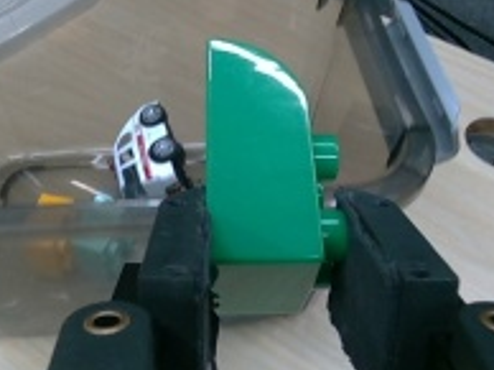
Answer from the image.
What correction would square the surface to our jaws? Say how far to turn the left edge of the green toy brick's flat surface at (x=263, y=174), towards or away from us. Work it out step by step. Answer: Normal (right, down, forward): [0.01, -0.45, -0.89]
Line between the fingertips: [1.00, 0.01, 0.04]
Result: turn it towards us by 2°
